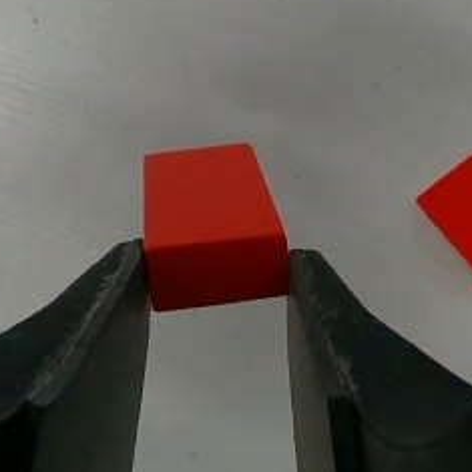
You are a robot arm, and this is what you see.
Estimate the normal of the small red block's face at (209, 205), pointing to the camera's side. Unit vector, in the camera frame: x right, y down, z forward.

(-0.05, -0.89, -0.45)

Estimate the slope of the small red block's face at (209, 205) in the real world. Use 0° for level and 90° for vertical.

85°.

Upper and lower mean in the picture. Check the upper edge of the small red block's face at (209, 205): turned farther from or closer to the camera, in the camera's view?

Farther from the camera.

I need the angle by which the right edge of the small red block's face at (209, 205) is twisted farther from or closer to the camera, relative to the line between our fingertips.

2° closer to the camera.

